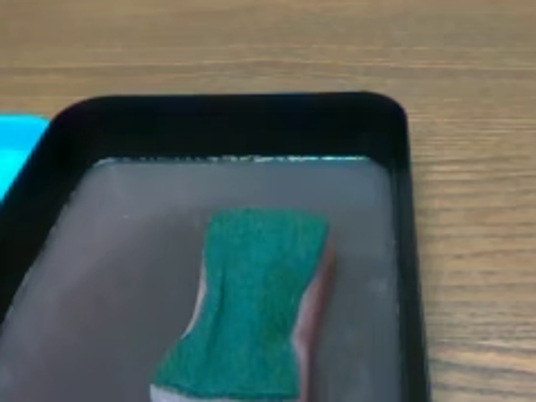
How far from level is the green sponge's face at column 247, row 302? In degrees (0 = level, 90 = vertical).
1°

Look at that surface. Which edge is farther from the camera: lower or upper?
upper

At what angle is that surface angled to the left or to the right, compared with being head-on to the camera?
left by 8°

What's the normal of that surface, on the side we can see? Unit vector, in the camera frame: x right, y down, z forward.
(-0.09, -0.74, -0.67)

